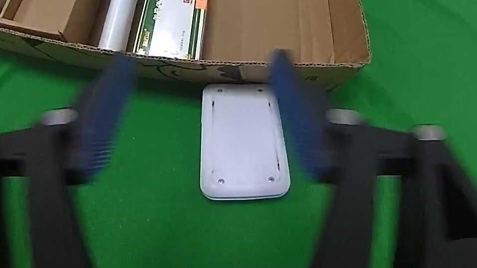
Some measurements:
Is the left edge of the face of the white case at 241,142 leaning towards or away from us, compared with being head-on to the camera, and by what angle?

7 deg towards

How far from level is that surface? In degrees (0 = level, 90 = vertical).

1 deg

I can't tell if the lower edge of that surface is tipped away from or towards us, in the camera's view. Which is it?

Towards

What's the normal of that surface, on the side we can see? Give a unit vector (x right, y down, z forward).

(0.10, -0.49, -0.87)

